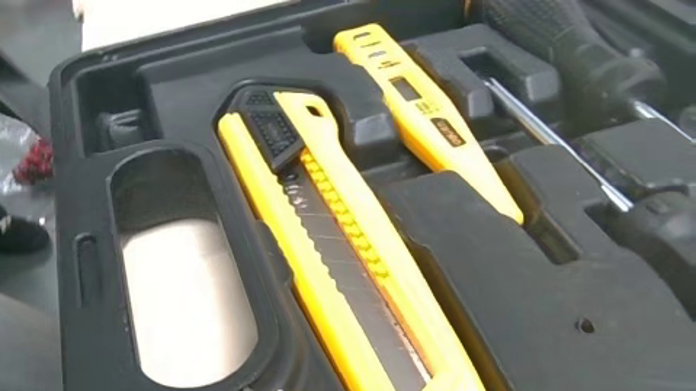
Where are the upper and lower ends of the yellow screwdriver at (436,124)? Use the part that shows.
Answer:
(350,21) and (518,226)
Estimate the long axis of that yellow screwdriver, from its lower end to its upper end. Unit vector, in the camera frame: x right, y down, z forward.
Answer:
x=-0.34, y=-0.58, z=0.74
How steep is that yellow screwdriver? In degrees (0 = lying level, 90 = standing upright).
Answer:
1°.
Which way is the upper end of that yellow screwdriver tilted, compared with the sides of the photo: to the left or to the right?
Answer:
Left.
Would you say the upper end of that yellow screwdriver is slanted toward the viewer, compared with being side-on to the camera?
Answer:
No.
